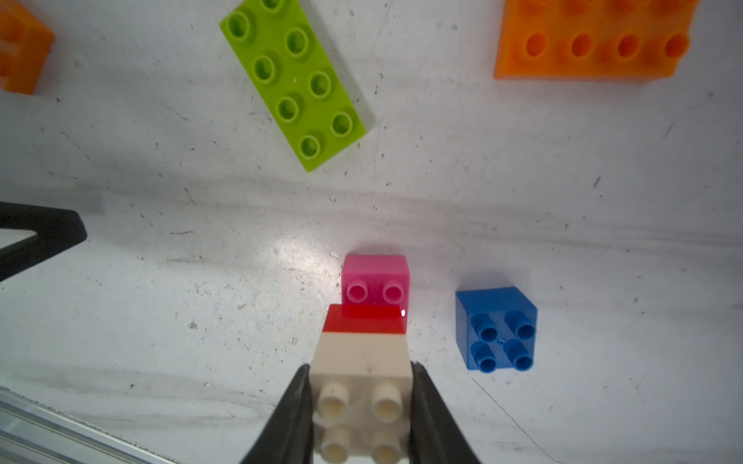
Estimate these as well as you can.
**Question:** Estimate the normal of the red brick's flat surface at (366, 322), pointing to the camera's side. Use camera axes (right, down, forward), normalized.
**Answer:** x=0.02, y=-0.97, z=-0.24

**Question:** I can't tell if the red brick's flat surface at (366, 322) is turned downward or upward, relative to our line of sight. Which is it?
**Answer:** Up

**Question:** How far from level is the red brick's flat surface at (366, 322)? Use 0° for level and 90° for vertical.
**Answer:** 88 deg

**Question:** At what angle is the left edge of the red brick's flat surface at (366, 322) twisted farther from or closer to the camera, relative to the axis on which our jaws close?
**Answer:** 0 deg

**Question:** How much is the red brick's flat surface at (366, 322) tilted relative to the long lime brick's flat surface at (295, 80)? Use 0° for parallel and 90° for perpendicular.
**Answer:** 89 deg

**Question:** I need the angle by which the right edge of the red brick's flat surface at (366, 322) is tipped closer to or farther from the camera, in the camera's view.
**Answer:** 2 deg farther

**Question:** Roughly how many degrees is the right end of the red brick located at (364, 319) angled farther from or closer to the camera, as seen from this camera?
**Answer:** 1 deg farther

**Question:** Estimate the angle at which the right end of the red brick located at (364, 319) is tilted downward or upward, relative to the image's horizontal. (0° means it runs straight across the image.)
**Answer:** 1 deg down

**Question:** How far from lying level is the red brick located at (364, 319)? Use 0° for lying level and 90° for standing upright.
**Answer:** 2 deg

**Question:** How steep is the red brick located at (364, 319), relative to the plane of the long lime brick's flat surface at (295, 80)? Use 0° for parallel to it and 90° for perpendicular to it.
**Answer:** 3 deg

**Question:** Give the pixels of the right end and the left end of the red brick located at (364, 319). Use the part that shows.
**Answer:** (406, 319) and (323, 318)

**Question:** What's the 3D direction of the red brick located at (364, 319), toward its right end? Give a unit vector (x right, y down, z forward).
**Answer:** x=1.00, y=0.01, z=0.04

